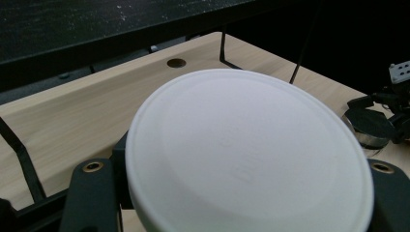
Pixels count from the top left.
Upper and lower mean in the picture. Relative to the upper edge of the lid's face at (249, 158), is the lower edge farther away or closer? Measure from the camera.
Closer.
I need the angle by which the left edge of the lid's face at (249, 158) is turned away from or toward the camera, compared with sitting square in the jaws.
2 degrees toward the camera.
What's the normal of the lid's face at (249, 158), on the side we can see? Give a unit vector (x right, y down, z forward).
x=0.04, y=-0.67, z=-0.74
